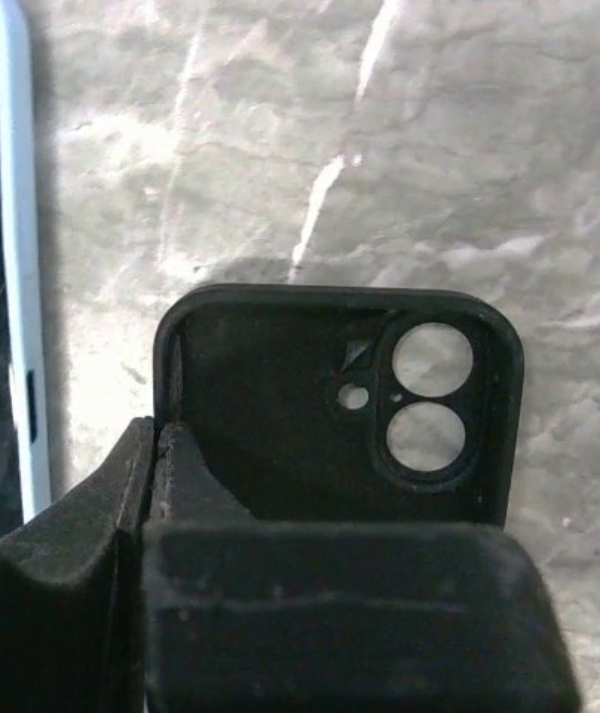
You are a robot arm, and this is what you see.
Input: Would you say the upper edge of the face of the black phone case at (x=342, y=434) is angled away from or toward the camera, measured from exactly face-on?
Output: Toward
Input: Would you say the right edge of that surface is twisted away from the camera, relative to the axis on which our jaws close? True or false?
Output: False
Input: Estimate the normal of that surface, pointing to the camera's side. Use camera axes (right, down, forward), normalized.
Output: (-0.04, 0.21, -0.98)
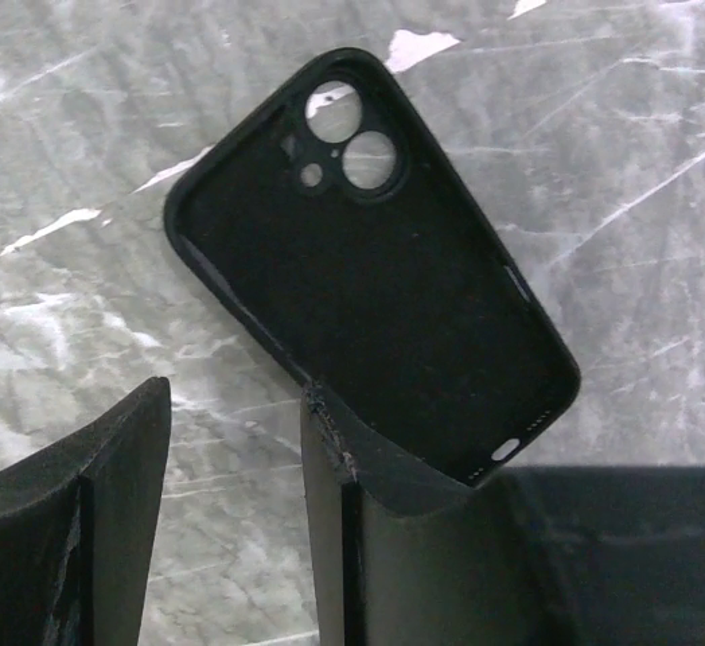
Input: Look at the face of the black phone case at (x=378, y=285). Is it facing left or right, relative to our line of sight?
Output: Right
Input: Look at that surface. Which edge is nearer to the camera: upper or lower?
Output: Upper
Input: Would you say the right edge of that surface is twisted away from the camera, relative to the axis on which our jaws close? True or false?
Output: True
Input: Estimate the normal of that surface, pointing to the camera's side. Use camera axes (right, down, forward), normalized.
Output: (0.39, 0.30, -0.87)
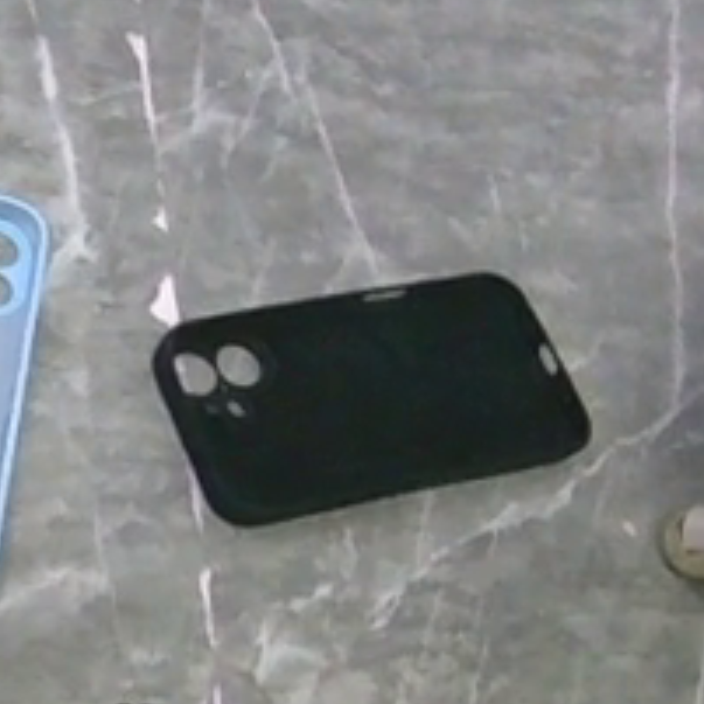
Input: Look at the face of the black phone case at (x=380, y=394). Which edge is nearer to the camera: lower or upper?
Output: Lower
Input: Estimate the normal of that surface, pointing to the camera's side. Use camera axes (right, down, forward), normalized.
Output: (0.46, -0.52, -0.72)
